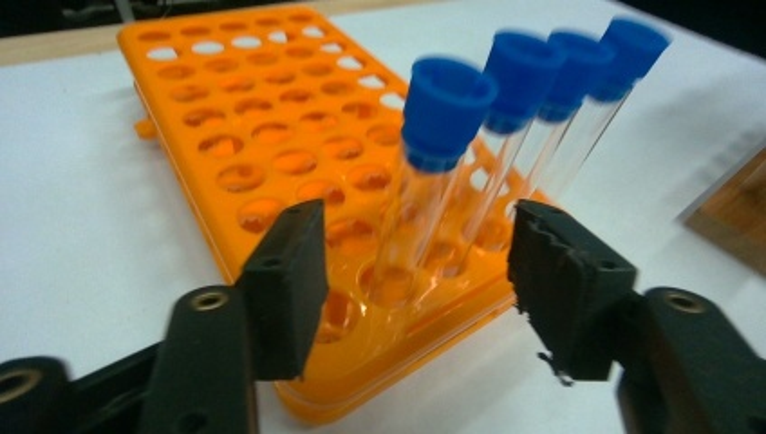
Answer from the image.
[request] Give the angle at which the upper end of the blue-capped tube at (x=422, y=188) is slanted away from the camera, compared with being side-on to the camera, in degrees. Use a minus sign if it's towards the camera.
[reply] -51
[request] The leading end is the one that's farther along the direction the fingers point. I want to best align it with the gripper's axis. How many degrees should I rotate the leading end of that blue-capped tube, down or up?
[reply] Turn it up by 56 deg.
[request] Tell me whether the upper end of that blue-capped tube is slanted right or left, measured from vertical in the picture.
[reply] Right.
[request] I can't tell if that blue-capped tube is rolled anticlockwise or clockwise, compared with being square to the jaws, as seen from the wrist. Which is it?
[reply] Clockwise.
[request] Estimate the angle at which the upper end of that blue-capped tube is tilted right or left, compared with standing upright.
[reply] Right by 1 deg.
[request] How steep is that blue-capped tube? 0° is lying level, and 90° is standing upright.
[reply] 86 deg.
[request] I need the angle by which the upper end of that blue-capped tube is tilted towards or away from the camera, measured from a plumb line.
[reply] Towards by 4 deg.
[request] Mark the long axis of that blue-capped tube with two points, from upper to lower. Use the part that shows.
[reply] (x=458, y=61) and (x=387, y=307)
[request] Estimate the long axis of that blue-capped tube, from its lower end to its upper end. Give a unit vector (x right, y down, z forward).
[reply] x=0.12, y=-0.62, z=-0.77
